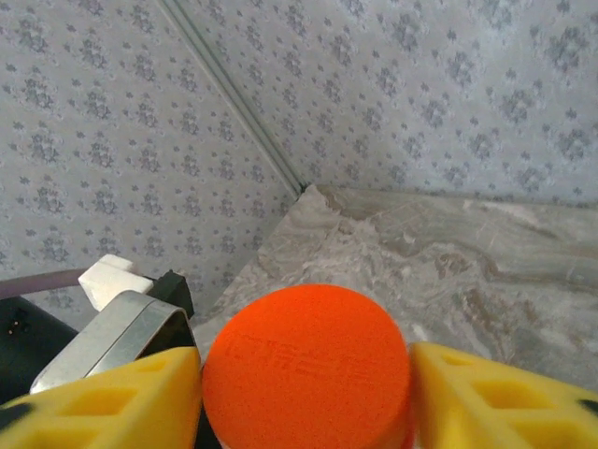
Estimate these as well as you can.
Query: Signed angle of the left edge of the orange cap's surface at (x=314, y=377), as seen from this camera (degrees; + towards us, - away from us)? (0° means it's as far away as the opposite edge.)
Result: -4
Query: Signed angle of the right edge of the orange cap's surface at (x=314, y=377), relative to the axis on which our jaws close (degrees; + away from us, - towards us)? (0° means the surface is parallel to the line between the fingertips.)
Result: -5
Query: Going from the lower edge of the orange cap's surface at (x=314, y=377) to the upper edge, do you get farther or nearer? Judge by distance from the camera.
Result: farther
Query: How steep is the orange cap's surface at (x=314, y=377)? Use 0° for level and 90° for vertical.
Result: 24°
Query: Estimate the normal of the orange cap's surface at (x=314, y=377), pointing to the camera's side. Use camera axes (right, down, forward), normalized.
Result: x=-0.10, y=-0.75, z=-0.65
